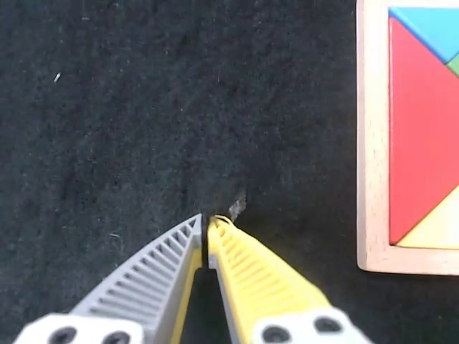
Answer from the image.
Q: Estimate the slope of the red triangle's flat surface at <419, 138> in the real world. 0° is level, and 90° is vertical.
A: 1°
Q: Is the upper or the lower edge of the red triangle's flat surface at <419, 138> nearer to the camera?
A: the lower edge
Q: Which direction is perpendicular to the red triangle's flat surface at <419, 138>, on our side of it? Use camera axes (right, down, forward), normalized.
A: (-0.03, -0.10, -0.99)
